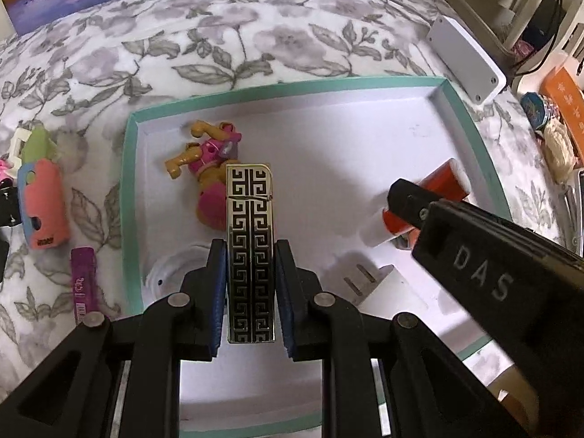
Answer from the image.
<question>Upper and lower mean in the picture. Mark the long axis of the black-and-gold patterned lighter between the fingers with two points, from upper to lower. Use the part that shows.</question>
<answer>(x=247, y=162) and (x=253, y=343)</answer>
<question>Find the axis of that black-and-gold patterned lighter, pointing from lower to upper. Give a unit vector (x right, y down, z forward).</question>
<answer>(-0.06, -0.99, 0.09)</answer>
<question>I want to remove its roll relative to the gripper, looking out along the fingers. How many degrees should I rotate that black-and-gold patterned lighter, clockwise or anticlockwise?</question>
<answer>turn it 2° clockwise</answer>
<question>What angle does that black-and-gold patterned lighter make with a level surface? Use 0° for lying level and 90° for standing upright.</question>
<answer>9°</answer>
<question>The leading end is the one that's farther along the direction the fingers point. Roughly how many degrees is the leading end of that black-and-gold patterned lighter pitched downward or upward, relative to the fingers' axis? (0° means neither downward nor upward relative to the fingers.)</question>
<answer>60° upward</answer>
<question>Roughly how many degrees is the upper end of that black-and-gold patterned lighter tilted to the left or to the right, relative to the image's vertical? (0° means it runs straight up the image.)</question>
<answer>2° to the left</answer>
